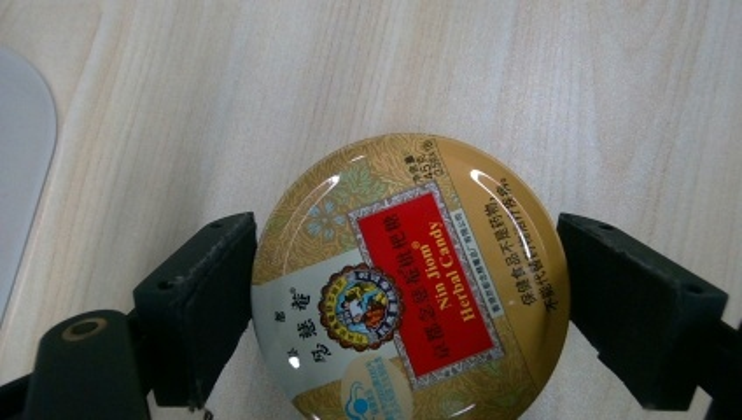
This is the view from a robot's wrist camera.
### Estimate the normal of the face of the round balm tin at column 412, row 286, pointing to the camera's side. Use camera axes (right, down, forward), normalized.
[0.00, -0.12, -0.99]

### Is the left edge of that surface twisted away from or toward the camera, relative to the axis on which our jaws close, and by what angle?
0°

